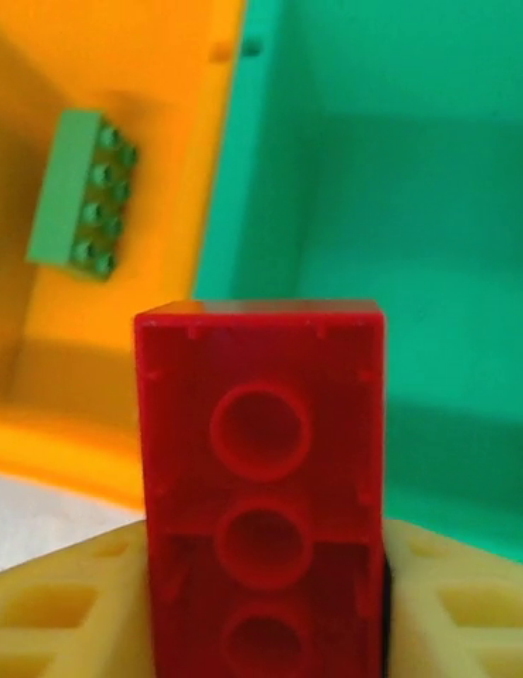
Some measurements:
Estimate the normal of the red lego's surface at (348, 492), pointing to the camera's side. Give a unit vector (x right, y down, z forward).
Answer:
[-0.09, 0.14, -0.99]
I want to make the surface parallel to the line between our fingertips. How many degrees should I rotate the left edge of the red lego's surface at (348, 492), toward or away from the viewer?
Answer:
turn it toward the viewer by 5°
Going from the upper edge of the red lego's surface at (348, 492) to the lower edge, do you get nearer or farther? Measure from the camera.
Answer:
farther
